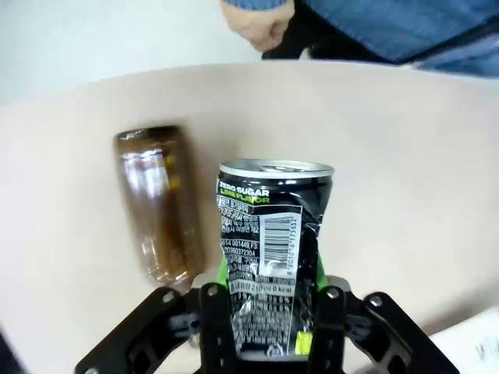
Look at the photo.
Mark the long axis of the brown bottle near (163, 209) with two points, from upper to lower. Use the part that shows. (149, 127) and (183, 290)
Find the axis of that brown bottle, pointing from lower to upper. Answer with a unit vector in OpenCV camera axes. (-0.10, -0.95, -0.30)
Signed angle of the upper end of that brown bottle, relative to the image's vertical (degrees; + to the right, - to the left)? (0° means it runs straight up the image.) -12
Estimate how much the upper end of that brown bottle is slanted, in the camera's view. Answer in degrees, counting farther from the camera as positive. -21
